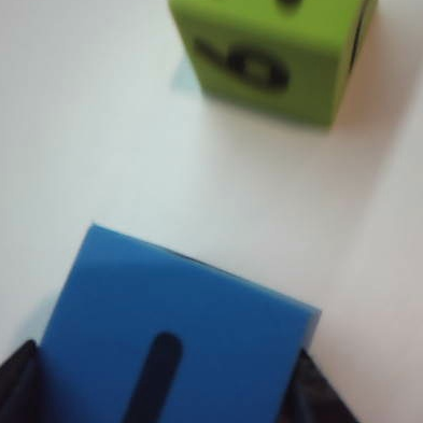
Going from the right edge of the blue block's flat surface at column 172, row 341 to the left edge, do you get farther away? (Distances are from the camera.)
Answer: Yes.
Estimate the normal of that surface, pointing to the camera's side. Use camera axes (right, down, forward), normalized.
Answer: (-0.17, -0.15, -0.97)
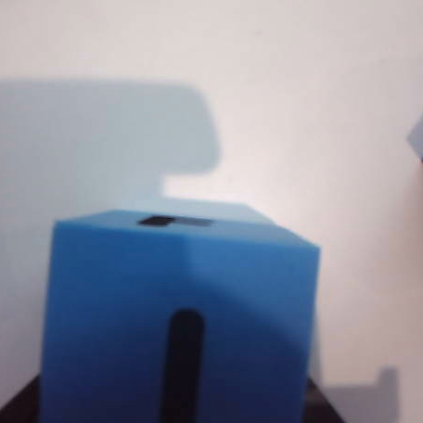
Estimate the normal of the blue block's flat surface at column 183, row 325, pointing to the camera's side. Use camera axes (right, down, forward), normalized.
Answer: (0.03, 0.03, -1.00)
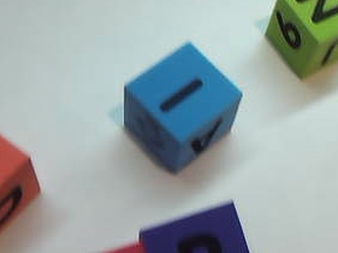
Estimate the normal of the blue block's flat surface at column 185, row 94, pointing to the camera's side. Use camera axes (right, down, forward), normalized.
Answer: (0.06, -0.43, -0.90)
